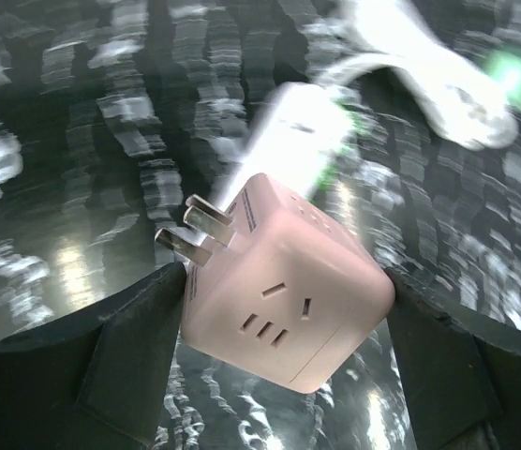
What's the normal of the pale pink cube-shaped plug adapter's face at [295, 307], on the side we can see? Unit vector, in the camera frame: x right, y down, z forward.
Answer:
x=0.10, y=0.39, z=-0.91
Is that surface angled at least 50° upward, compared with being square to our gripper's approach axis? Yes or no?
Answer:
no
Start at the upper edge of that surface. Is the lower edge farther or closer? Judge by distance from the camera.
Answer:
farther
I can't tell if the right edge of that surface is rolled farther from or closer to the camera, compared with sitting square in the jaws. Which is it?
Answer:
farther
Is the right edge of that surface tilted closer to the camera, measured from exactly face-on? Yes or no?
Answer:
no
